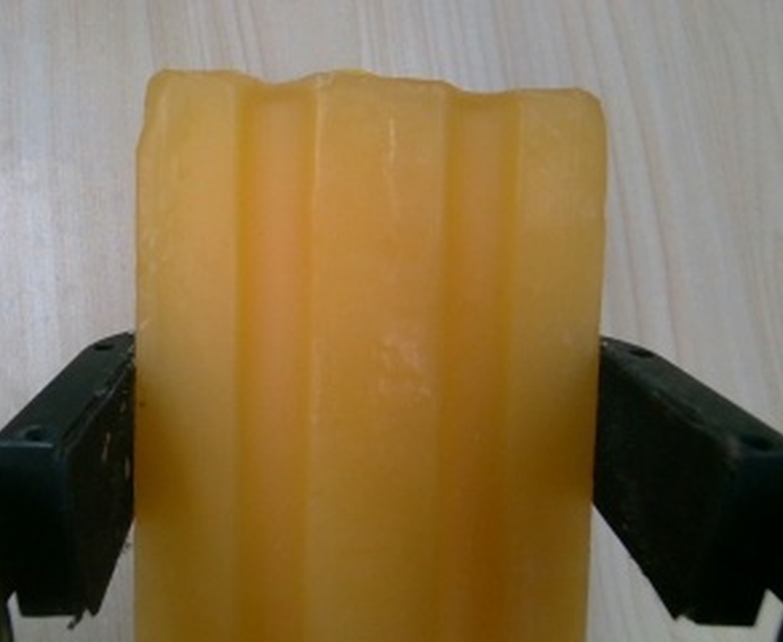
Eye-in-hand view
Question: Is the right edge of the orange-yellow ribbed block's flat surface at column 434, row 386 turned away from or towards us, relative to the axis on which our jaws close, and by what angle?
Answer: 5 degrees away

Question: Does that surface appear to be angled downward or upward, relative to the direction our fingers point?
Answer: Up

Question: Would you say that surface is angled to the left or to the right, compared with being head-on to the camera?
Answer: Right

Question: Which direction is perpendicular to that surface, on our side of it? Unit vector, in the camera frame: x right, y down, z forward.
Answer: [0.23, -0.01, -0.97]

